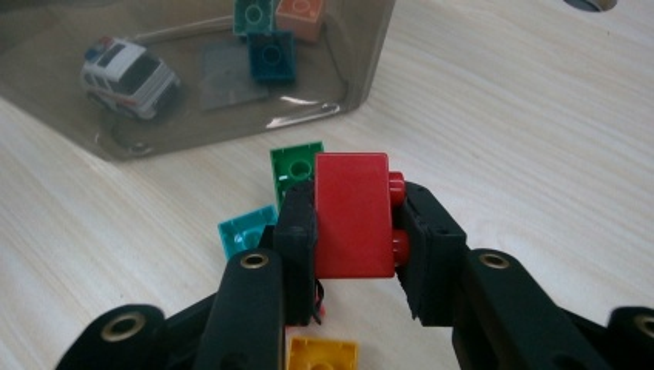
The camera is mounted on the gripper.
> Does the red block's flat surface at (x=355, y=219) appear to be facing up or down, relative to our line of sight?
Up.
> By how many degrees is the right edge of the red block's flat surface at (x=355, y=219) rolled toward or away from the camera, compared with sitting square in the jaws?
3° toward.
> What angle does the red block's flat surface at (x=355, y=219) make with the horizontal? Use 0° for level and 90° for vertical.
9°.
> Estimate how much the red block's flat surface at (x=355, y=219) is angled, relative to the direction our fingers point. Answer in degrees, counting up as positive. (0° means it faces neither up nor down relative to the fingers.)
35
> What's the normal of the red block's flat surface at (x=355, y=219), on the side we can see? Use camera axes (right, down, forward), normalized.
x=-0.04, y=-0.29, z=-0.95
